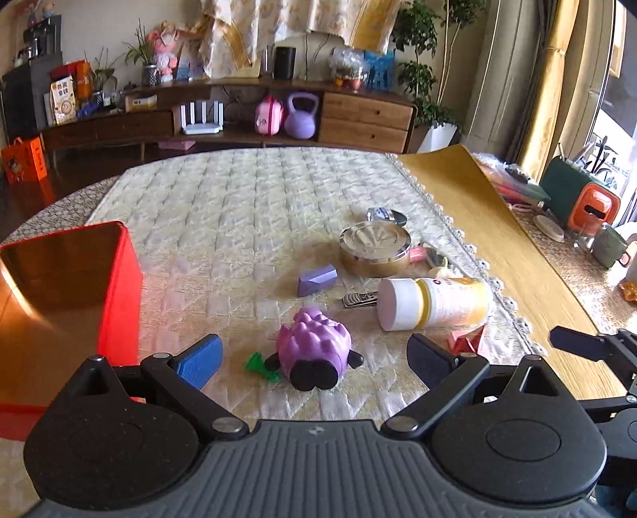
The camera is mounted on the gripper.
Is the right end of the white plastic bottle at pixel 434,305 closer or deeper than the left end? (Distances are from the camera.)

Deeper.

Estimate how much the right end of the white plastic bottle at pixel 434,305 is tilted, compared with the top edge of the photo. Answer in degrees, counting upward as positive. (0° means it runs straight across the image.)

1

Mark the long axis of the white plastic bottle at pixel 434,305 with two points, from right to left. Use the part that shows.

492,303 and 376,305

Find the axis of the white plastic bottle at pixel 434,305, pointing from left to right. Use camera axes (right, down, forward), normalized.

x=0.99, y=0.04, z=0.12

